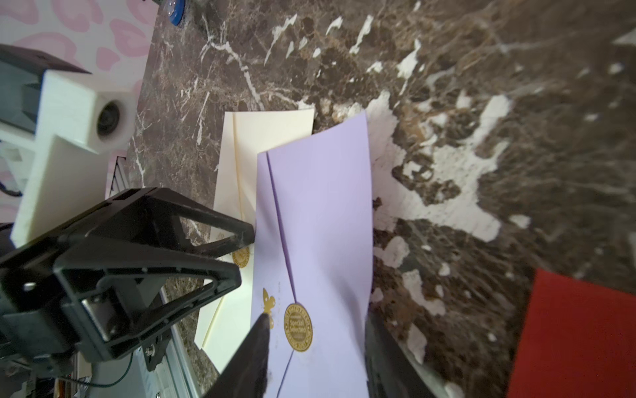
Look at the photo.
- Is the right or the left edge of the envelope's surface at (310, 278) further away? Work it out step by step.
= Normal (right, down, forward): x=-0.60, y=-0.06, z=-0.80
Result: The left edge
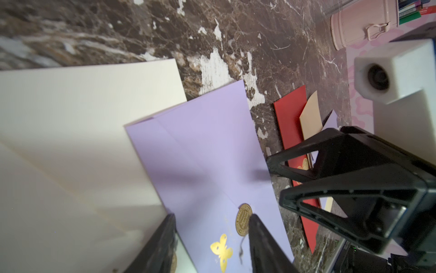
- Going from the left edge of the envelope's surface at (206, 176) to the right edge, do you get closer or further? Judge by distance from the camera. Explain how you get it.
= Normal (right, down, forward): x=0.66, y=-0.06, z=-0.75
Result: Further
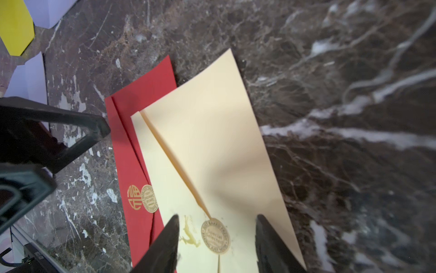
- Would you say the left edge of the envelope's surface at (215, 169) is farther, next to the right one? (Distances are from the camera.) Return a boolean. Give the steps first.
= Normal (right, down, forward): x=-0.44, y=0.06, z=-0.90
Result: True
